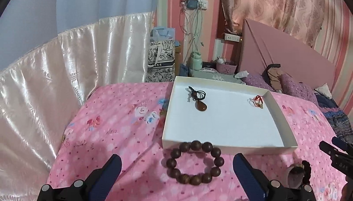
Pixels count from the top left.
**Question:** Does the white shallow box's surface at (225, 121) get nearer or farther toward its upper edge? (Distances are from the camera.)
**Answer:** farther

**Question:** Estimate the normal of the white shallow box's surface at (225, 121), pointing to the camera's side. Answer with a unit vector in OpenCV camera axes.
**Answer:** (0.03, -0.77, -0.64)

